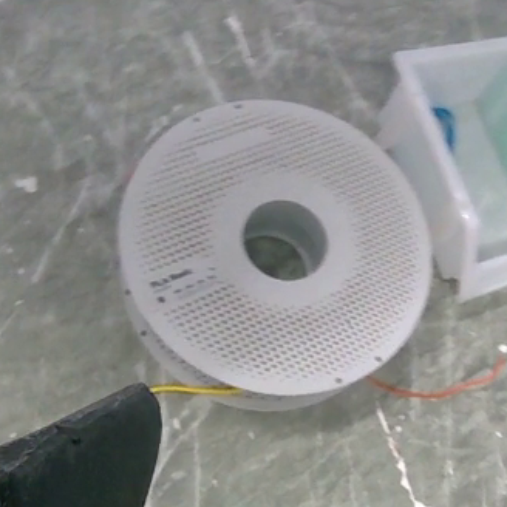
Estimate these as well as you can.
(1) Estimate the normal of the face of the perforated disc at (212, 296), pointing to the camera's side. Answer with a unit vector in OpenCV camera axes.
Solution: [0.16, -0.36, -0.92]
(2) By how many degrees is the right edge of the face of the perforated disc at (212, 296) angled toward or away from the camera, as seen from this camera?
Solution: Away by 6 degrees
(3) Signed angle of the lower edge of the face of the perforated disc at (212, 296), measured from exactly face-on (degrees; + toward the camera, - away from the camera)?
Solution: 18
